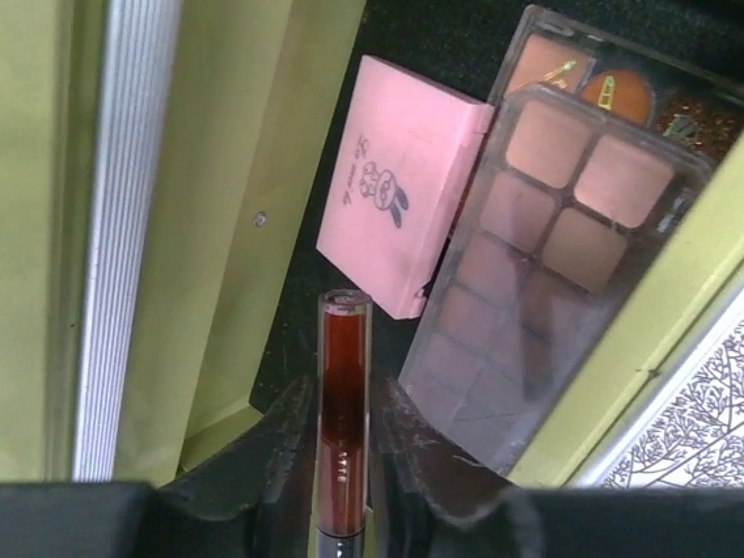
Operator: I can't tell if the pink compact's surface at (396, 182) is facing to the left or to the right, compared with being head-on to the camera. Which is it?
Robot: Left
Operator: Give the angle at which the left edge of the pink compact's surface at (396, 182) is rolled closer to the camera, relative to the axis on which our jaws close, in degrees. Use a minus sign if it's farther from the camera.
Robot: -48
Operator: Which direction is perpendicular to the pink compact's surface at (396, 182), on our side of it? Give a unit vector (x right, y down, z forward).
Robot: (-0.73, 0.14, -0.67)
